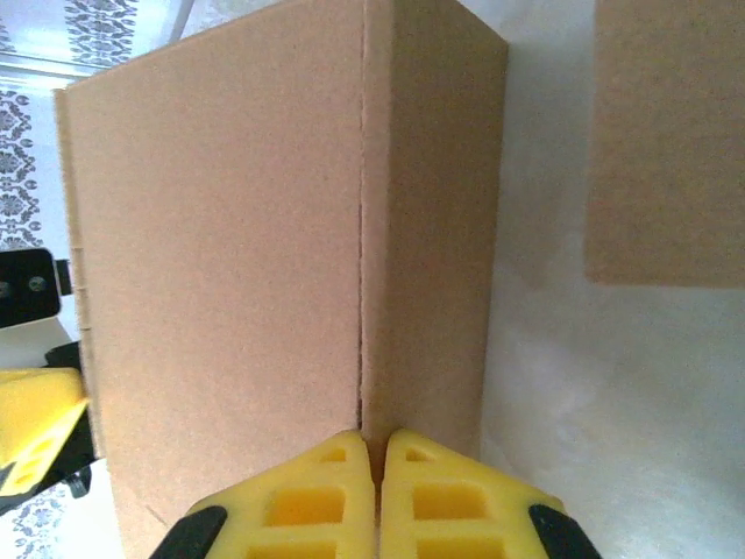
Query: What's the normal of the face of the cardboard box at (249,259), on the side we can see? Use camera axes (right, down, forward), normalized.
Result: x=-0.64, y=0.15, z=-0.76
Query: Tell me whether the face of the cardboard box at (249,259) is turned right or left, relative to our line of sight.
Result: left
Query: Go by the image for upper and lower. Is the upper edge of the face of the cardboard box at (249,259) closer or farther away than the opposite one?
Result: closer
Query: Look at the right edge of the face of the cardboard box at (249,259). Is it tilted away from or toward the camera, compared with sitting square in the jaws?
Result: toward
